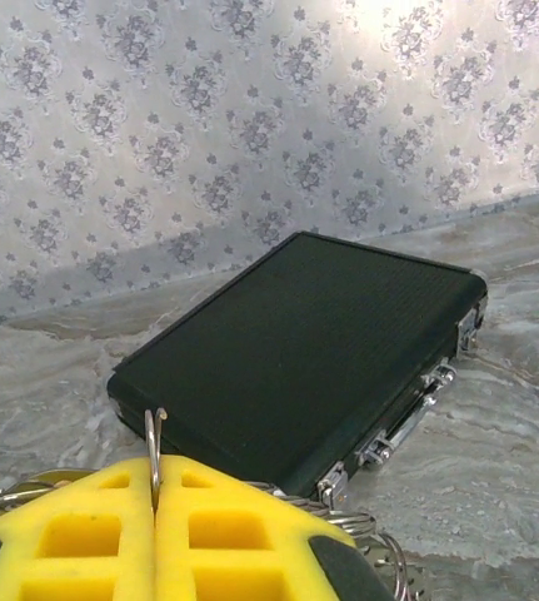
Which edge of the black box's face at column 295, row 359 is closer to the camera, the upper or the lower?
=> Lower
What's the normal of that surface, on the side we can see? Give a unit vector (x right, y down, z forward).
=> [-0.11, -0.79, -0.61]
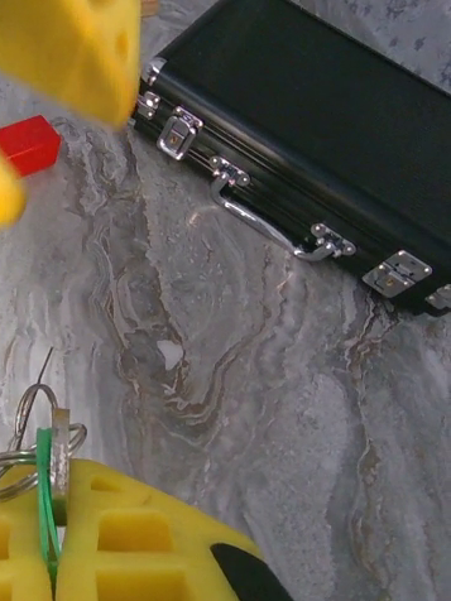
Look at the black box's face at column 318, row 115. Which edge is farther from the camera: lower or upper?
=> Upper
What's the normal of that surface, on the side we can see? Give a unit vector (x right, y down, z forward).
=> [0.46, -0.46, -0.76]
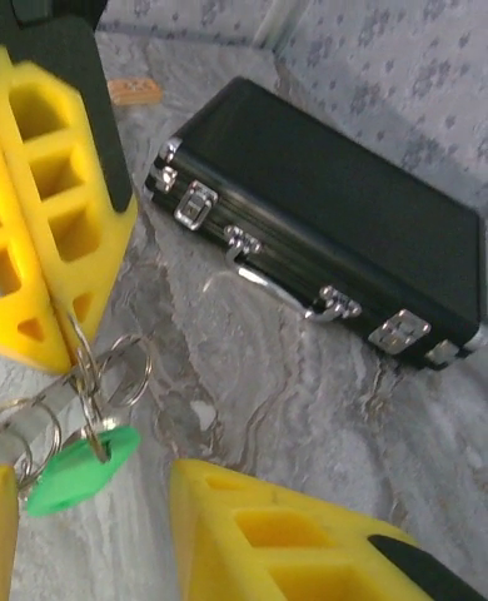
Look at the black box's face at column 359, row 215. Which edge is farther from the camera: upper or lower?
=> Upper
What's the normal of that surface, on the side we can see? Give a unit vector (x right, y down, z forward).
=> [0.48, -0.58, -0.66]
